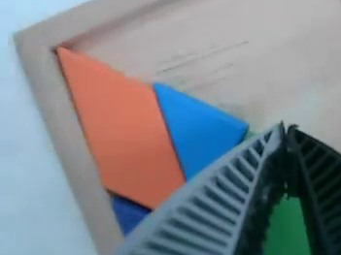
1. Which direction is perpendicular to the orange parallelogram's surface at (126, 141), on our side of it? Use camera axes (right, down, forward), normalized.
(-0.30, 0.06, -0.95)
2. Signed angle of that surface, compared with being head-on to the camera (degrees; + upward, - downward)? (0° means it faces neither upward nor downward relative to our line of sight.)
-5
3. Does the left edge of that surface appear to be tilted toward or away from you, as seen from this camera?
Away from me
